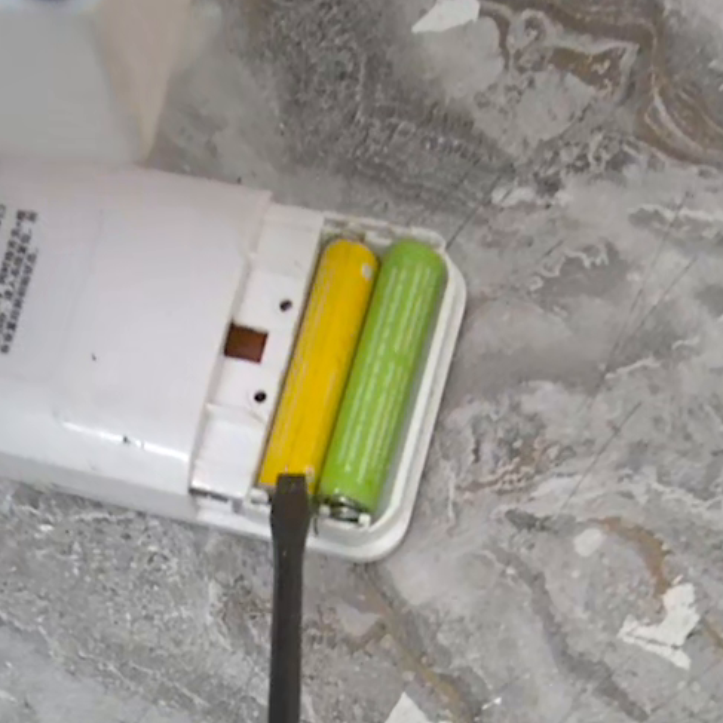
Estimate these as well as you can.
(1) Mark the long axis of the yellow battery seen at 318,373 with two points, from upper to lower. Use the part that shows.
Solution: 358,241 and 281,495
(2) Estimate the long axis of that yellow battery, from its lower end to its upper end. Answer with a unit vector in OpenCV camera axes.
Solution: (0.28, -0.85, 0.44)
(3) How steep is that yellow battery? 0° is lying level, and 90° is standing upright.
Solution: 3°
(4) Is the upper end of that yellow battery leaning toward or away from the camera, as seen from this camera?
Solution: away from the camera
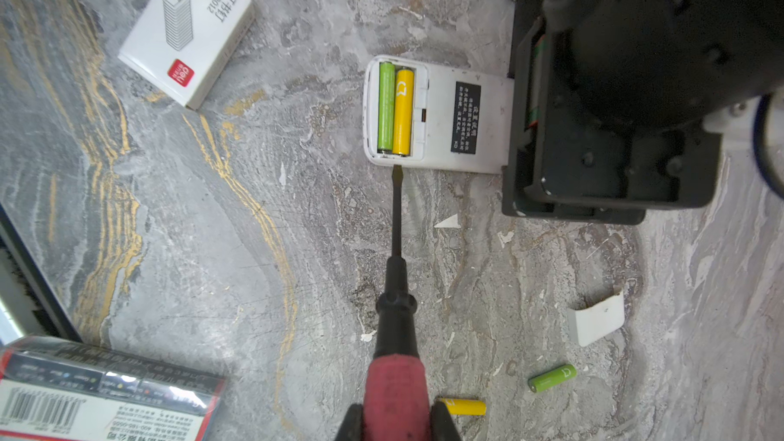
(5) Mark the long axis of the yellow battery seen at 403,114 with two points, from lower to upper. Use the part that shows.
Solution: 400,155 and 406,68
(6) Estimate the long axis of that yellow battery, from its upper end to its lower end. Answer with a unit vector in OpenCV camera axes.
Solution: (-0.08, 0.99, 0.07)
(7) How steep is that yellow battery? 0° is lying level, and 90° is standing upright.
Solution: 0°
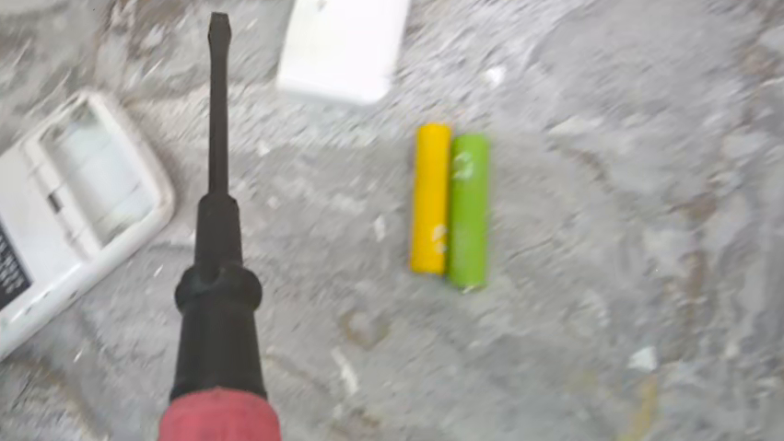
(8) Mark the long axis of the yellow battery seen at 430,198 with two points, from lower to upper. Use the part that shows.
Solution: 426,273 and 434,123
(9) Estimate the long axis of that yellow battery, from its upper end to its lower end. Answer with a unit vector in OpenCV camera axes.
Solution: (-0.07, 0.98, -0.20)
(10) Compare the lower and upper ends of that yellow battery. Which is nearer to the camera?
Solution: the lower end
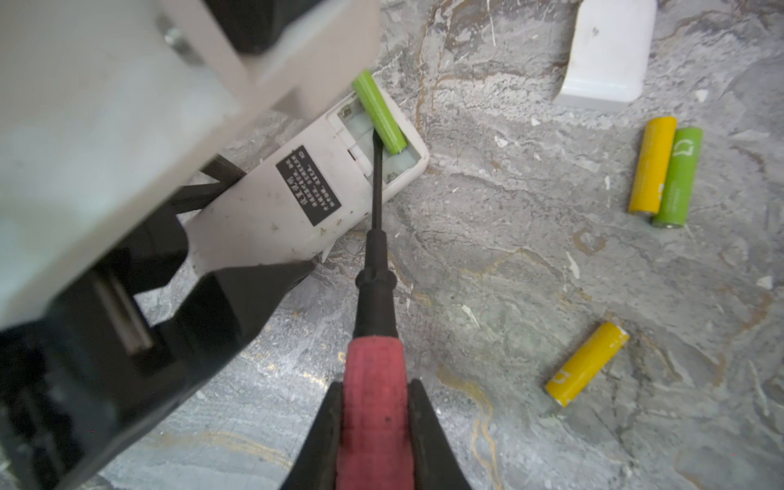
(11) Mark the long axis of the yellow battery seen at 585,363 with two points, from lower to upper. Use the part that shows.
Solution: 554,399 and 619,326
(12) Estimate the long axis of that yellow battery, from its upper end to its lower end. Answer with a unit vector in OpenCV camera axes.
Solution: (-0.69, 0.72, -0.03)
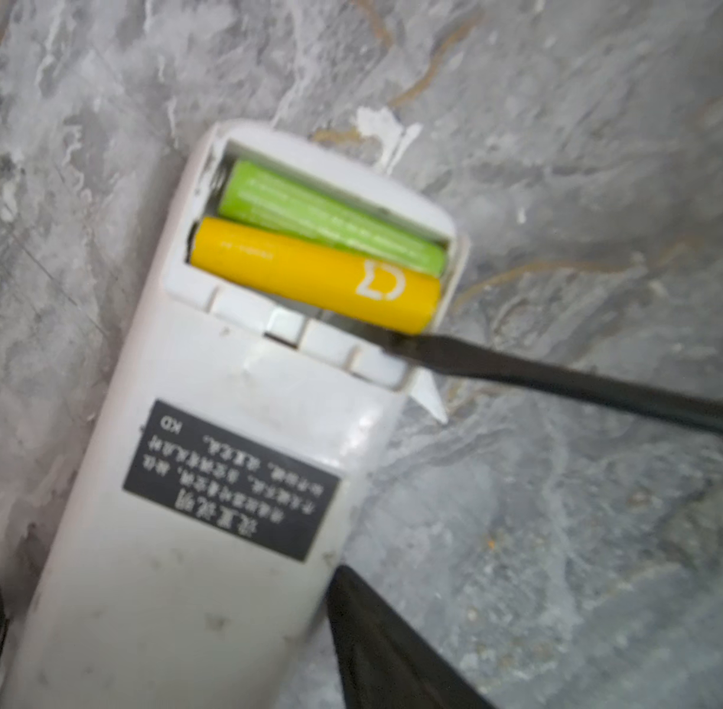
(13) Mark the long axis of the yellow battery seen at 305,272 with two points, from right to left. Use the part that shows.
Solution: 433,313 and 194,237
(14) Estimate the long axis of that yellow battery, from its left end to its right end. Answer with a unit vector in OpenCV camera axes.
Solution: (0.86, 0.29, 0.42)
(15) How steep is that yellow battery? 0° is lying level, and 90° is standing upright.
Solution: 1°
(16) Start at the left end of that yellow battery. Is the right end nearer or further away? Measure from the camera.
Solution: further away
